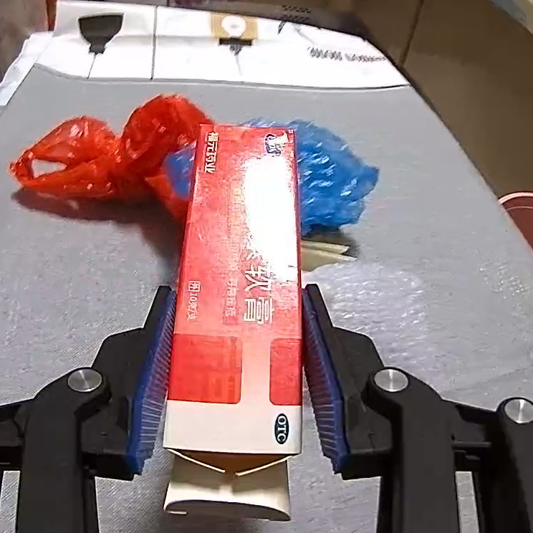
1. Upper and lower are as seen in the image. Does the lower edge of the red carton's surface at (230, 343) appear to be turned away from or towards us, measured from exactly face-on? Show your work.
Normal (right, down, forward): (0.04, -0.51, -0.86)
Result: Towards us
